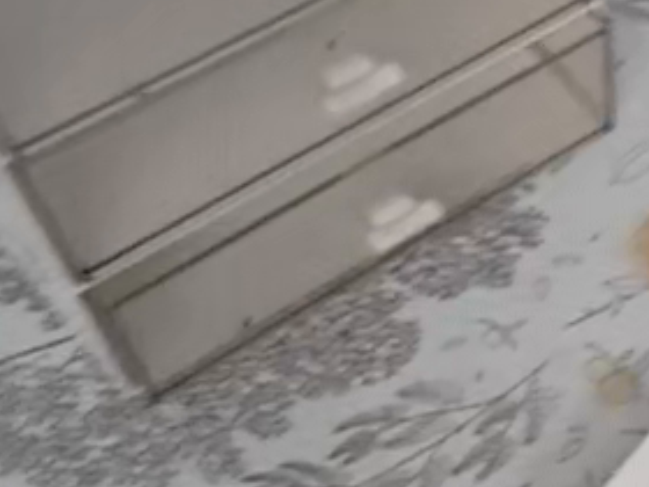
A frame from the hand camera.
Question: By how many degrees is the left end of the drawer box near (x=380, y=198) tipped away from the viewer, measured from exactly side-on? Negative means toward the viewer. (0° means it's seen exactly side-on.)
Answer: -12

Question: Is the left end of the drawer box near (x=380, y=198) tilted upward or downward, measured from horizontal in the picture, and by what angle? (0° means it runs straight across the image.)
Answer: 31° down

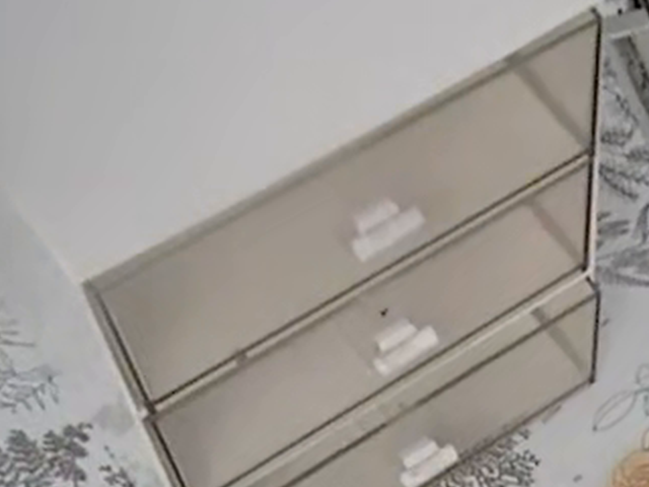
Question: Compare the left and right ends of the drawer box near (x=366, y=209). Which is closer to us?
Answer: Left

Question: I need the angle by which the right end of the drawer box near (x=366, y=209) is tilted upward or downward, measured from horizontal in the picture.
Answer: 30° up

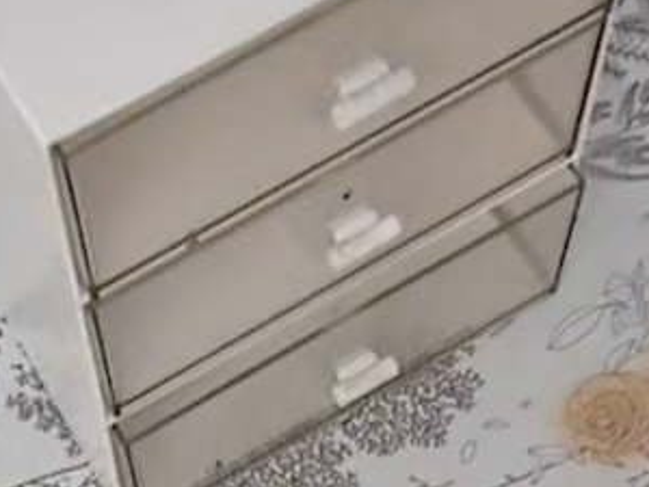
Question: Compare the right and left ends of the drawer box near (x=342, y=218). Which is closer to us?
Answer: Left

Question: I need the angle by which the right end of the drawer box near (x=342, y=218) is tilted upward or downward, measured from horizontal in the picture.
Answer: 29° up

